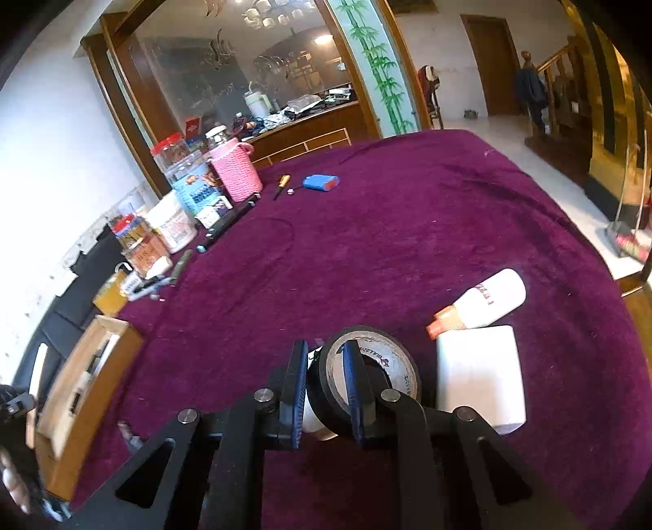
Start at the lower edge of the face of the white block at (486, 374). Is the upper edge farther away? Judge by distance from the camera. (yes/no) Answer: Yes
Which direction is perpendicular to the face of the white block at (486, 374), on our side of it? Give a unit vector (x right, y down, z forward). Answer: x=-0.17, y=-0.73, z=-0.66
